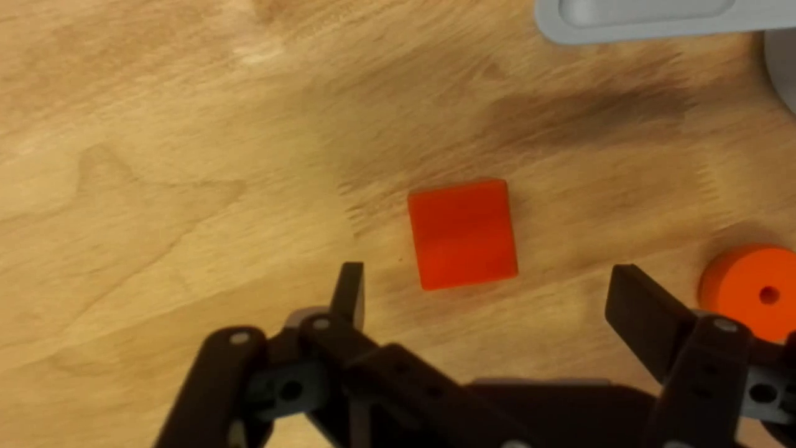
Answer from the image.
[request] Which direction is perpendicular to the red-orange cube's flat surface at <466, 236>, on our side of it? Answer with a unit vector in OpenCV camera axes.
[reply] x=-0.06, y=0.14, z=-0.99
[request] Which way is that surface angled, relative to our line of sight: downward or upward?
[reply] Down.
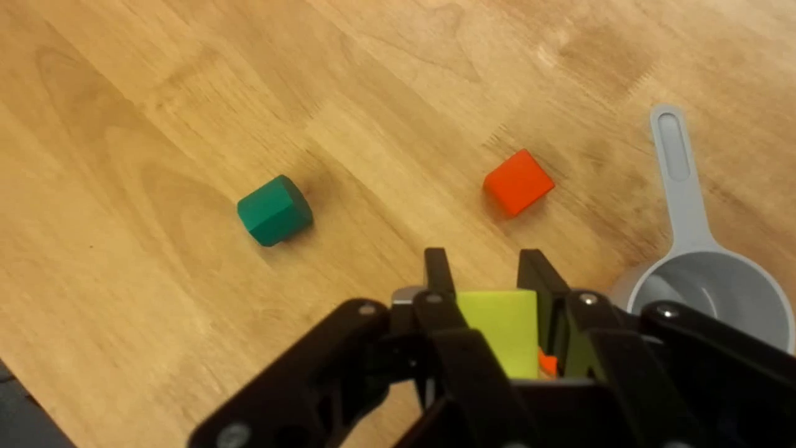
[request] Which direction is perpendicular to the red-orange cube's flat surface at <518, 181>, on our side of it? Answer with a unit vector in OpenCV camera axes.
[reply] x=-0.14, y=-0.10, z=-0.98
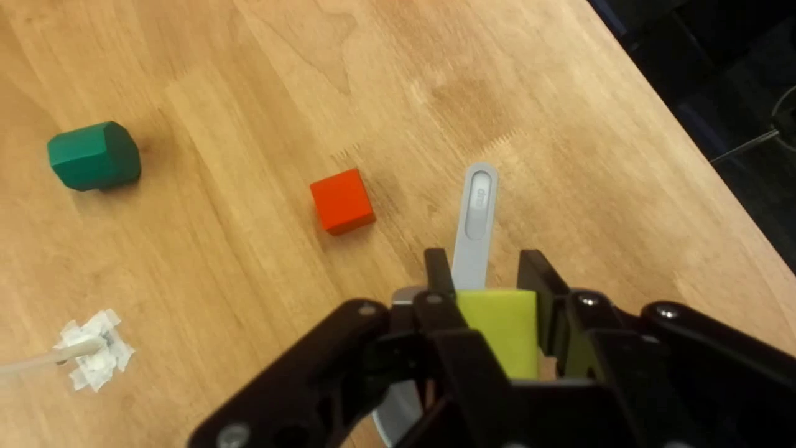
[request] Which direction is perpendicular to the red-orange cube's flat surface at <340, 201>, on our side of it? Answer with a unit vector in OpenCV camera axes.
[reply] x=-0.04, y=-0.18, z=-0.98
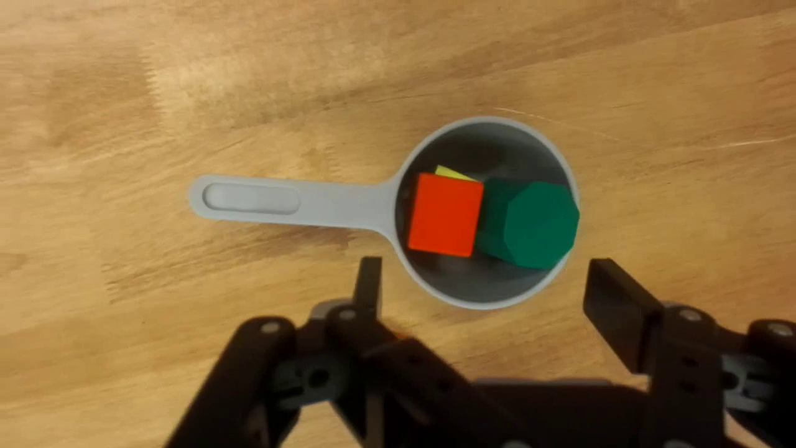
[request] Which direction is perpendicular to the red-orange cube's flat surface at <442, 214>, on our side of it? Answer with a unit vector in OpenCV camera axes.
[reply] x=0.07, y=0.13, z=-0.99
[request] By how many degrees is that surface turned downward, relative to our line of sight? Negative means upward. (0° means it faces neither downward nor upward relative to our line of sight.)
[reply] 6
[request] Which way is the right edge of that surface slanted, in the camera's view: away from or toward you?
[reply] Away.
